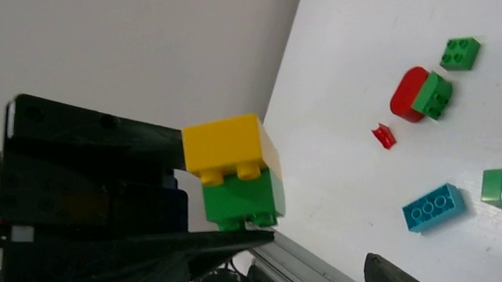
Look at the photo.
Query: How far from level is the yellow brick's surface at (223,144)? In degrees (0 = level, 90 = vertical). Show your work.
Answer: Normal (right, down, forward): [-0.23, -0.28, -0.93]
Up: [-0.85, -0.27, -0.45]
Result: 47 deg
